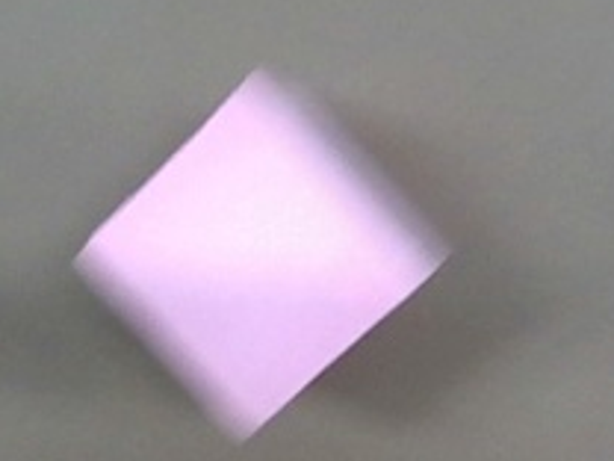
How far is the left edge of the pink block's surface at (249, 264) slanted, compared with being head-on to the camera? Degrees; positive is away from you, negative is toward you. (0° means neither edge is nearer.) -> 15
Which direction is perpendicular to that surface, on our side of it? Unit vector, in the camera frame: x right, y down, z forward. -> x=-0.21, y=0.05, z=-0.98
